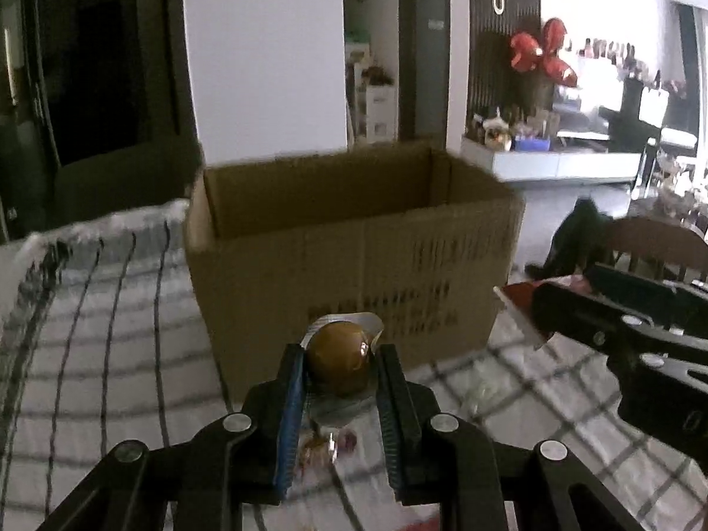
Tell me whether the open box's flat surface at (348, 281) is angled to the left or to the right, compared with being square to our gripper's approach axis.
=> to the right
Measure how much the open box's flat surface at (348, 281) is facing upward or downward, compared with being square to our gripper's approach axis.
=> downward by 20°
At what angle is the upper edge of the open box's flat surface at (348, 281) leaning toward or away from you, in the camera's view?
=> toward me by 38°
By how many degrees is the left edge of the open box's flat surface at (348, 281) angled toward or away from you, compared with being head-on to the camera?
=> toward me by 20°
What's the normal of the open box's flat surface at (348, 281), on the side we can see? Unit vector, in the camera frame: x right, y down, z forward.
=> [0.28, 0.56, -0.78]
